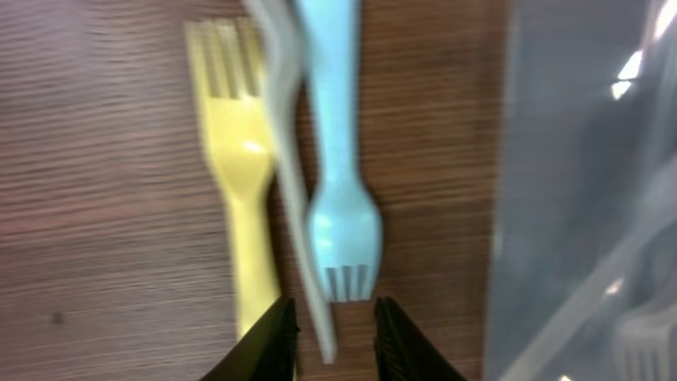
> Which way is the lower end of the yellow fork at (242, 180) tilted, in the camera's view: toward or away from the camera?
away
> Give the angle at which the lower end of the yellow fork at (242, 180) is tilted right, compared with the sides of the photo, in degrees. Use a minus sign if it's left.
8
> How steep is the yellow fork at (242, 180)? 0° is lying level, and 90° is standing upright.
3 degrees
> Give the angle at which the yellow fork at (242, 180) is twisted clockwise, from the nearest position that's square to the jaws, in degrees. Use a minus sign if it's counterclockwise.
-5
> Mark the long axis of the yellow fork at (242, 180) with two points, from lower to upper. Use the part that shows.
(264, 333) and (219, 19)
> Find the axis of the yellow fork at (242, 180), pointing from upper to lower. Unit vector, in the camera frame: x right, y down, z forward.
(0.07, 0.96, 0.26)
